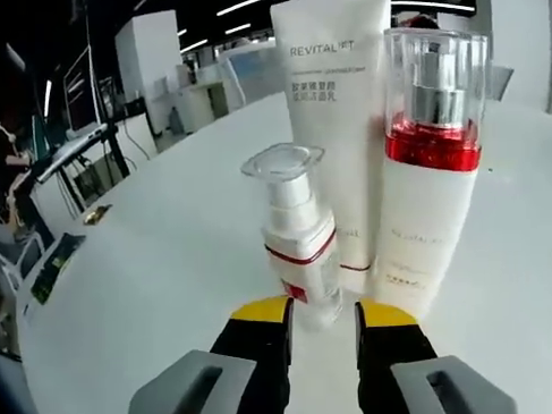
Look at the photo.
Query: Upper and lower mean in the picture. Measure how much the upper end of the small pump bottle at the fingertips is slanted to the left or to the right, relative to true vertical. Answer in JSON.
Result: {"direction": "left", "degrees": 2}
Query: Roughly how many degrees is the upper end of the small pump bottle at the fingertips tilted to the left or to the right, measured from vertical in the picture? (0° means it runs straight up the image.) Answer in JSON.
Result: {"direction": "left", "degrees": 15}
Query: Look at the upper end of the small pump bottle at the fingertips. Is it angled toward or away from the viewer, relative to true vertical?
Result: Away
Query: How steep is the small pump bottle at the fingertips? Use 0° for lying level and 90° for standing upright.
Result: 78 degrees
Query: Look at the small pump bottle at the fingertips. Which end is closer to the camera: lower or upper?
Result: The upper end
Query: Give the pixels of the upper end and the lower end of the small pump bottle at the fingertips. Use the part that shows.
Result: x=278, y=143 and x=328, y=324
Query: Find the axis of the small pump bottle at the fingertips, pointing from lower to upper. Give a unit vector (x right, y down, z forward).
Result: x=-0.26, y=-0.88, z=-0.40
